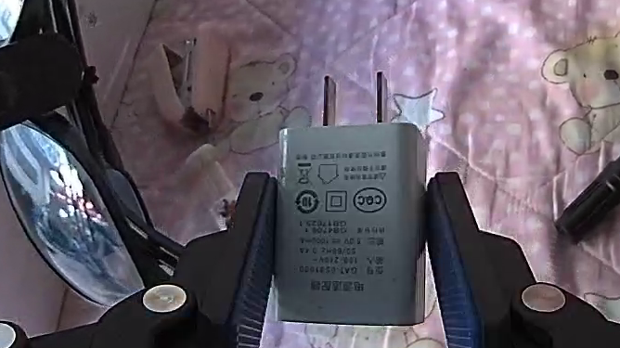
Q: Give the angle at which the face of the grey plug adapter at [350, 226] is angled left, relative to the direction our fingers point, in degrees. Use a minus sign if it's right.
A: 19
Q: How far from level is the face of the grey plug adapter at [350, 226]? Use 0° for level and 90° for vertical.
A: 15°
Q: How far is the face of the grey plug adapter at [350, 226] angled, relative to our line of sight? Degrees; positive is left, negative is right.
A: 15
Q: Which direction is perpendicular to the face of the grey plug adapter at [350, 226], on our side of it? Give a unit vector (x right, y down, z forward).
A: (-0.32, -0.16, -0.94)
